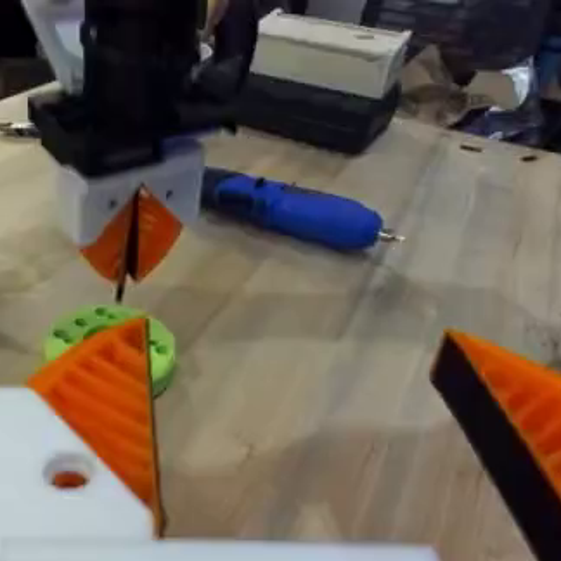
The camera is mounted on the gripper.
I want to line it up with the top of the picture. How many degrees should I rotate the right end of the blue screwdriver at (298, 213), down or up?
turn it up by 16°
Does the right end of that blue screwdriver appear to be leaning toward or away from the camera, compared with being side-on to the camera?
toward the camera
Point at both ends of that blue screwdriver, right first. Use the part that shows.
(401, 242) and (201, 185)
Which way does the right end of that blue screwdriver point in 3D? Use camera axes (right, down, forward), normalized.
[0.92, 0.32, -0.22]
